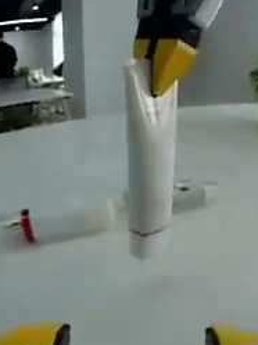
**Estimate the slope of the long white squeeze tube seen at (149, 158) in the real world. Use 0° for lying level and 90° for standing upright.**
89 degrees

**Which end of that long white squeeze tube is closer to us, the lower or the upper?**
the upper end

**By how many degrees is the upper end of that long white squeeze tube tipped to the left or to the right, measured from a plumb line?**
0 degrees

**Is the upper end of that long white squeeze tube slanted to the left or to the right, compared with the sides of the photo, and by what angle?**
1 degree to the left

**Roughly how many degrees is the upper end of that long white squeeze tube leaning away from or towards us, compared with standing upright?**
1 degree away from us

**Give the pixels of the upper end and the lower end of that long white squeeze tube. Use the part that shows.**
(147, 59) and (150, 258)

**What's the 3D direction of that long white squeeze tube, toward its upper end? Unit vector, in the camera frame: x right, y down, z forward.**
(-0.04, -0.94, -0.35)

